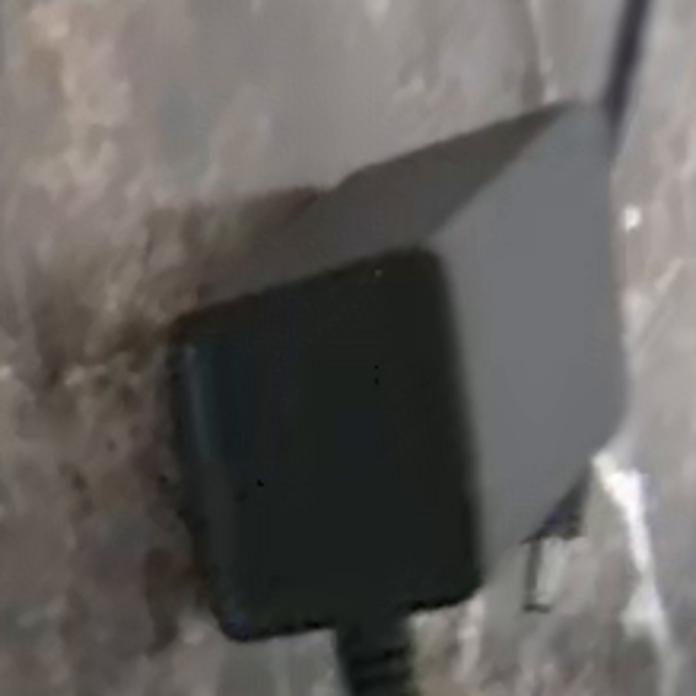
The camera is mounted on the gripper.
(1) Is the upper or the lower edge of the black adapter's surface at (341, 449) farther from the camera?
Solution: the lower edge
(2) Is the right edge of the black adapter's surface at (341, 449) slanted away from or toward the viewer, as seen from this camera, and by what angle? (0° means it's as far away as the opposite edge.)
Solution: 17° toward the viewer
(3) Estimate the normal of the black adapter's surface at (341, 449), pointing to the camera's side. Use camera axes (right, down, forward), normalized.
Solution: [-0.28, 0.26, -0.92]
